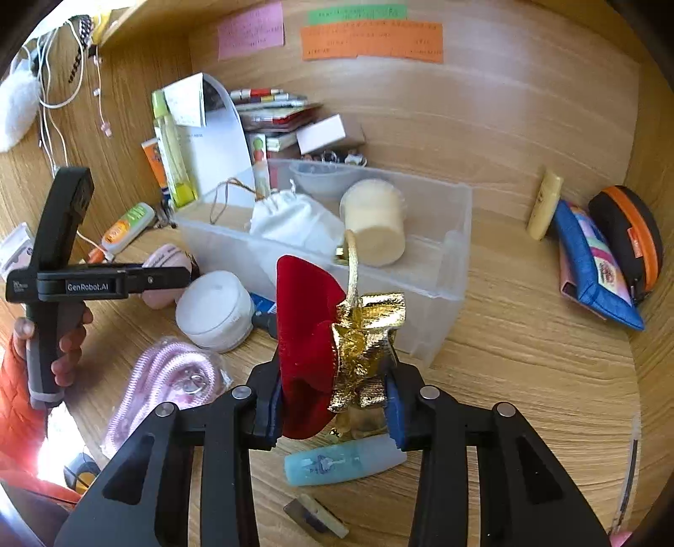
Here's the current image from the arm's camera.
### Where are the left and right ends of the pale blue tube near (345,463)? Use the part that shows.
(285,473) and (403,446)

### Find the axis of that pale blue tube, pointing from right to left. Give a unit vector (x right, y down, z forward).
[-0.97, 0.20, -0.14]

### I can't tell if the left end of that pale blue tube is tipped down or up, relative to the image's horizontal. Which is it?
Down.

